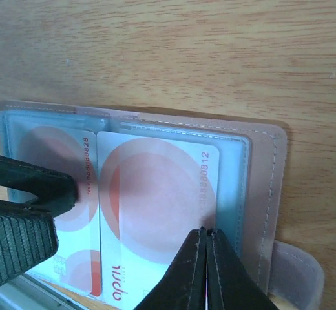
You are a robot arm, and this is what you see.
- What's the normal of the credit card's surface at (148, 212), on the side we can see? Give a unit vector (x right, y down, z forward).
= [-0.50, 0.18, -0.85]
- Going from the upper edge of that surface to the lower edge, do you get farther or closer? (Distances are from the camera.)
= farther
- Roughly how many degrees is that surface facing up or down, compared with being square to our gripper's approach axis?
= 15° up
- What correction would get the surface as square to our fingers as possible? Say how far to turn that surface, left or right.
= turn it 22° right
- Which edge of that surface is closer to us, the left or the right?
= right
